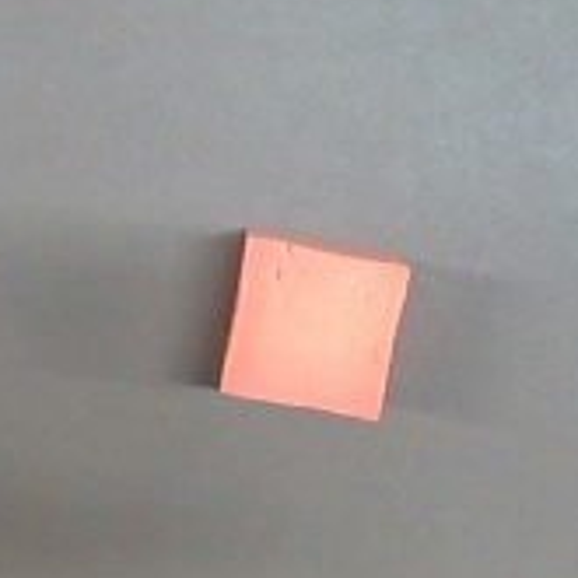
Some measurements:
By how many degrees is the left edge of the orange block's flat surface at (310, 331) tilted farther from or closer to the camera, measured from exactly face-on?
farther from the camera by 2°

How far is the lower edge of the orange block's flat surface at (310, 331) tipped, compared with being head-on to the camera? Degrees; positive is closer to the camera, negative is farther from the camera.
-4

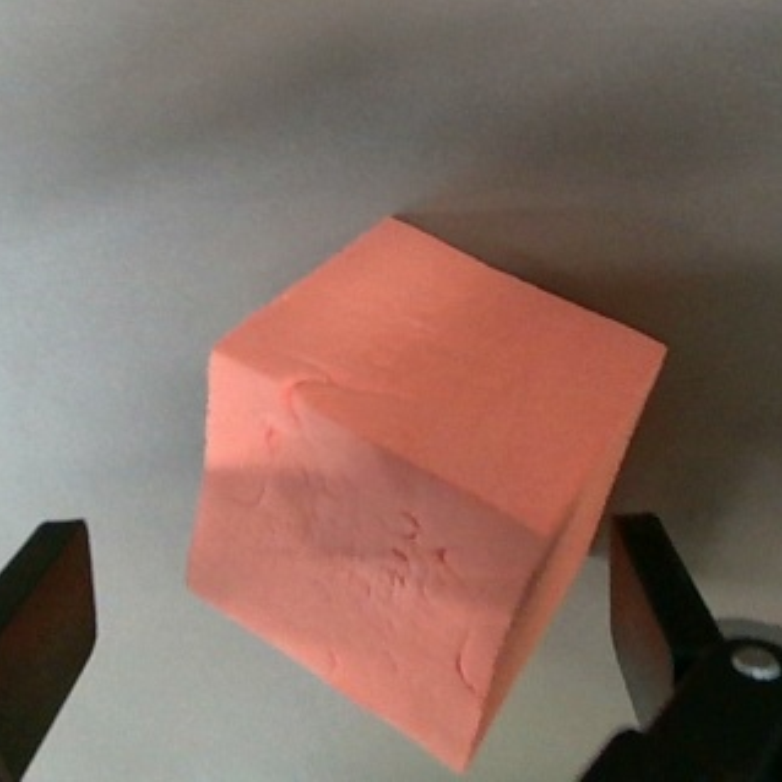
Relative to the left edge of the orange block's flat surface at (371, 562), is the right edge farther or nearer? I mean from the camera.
nearer

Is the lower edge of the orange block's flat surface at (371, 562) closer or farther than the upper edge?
farther

